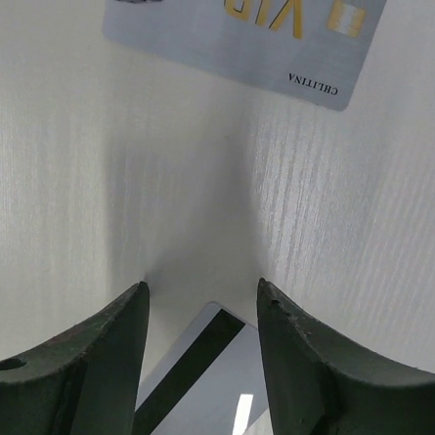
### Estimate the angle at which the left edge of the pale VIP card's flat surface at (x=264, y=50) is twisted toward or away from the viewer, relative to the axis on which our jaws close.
Toward the viewer by 2°

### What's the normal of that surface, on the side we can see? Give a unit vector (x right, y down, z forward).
(0.07, 0.28, -0.96)

